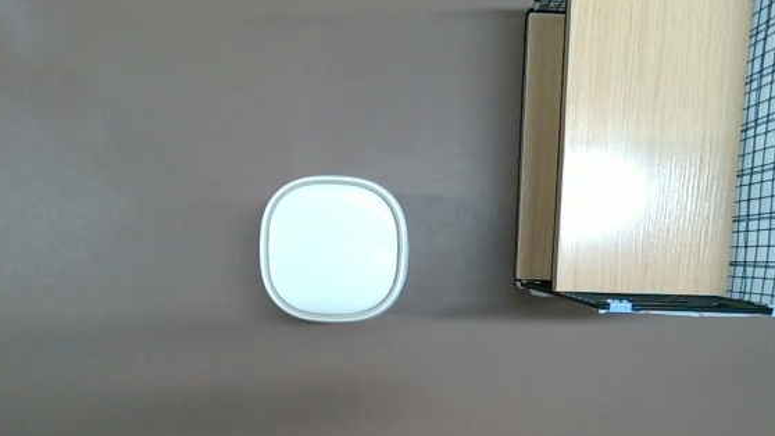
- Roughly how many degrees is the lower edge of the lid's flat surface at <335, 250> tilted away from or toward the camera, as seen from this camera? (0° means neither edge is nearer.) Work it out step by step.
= Normal (right, down, forward): (0.02, -0.08, -1.00)
Result: 1 deg toward
